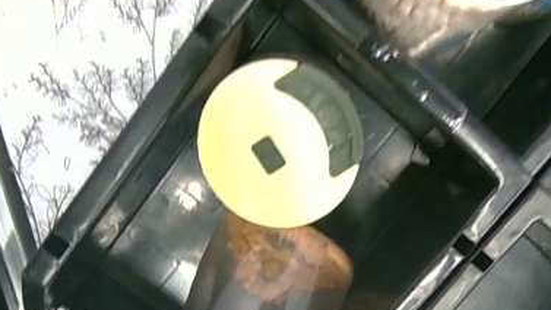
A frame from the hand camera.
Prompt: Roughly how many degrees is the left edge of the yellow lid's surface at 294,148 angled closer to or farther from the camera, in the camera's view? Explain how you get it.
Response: Normal (right, down, forward): (0.01, 0.10, -1.00)
Result: 2 deg closer.

